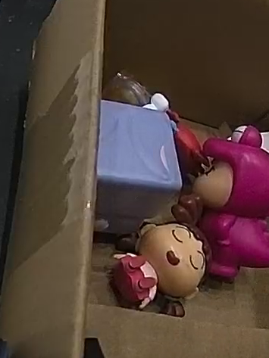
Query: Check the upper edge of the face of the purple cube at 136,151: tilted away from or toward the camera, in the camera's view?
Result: Away.
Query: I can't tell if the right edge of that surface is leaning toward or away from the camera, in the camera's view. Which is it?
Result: Away.
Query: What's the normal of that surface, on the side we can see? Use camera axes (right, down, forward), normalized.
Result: (0.42, -0.48, -0.77)
